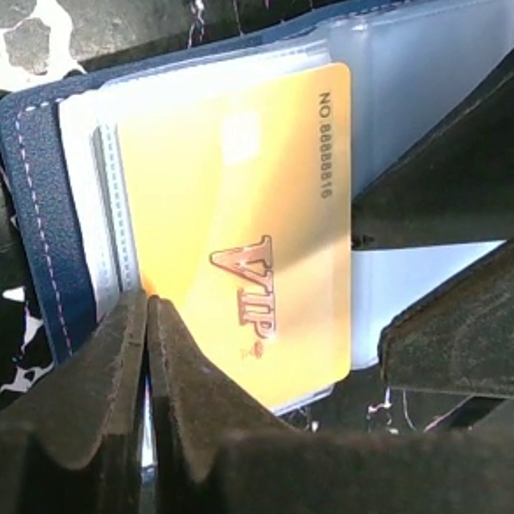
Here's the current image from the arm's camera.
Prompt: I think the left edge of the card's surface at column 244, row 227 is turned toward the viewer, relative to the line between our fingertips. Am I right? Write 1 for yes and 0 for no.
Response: 1

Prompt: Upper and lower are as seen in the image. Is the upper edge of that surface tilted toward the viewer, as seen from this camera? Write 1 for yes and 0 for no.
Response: 1

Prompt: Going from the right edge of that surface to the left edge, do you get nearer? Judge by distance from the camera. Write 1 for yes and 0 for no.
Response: 1

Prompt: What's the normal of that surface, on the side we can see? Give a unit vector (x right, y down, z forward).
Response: x=0.51, y=0.37, z=-0.78

